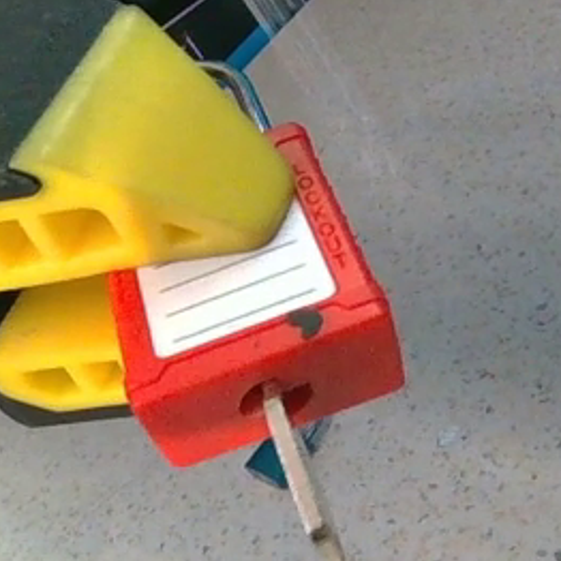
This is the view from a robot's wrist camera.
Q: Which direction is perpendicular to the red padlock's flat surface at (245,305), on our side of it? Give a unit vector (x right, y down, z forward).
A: (-0.23, -0.60, -0.77)
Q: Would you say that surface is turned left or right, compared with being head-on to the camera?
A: left
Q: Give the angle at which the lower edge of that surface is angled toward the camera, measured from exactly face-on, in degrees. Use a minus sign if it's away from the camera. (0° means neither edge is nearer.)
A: 37
